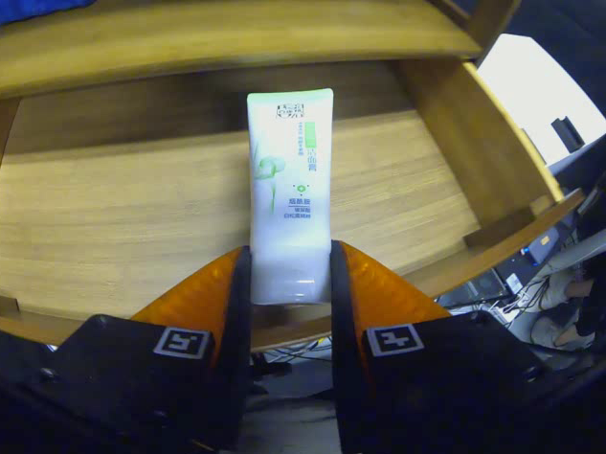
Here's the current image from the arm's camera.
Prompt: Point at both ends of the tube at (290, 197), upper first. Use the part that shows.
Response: (291, 87) and (290, 305)

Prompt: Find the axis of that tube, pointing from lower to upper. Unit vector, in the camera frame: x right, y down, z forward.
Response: x=0.00, y=-1.00, z=-0.05

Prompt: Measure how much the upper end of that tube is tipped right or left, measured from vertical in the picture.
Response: 0°.

